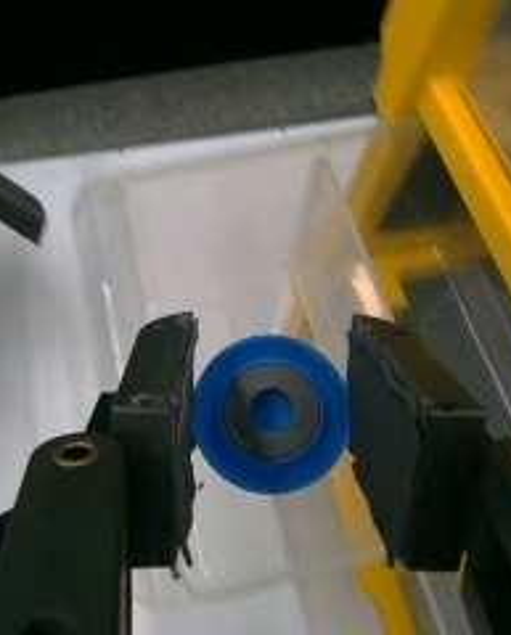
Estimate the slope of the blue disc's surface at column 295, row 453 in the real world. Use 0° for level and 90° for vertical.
14 degrees

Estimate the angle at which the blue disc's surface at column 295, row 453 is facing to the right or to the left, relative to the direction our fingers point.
4 degrees left

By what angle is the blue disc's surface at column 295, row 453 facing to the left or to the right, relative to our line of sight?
5 degrees right

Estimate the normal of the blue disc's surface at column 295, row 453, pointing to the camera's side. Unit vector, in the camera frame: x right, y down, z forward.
[0.02, -0.22, -0.98]

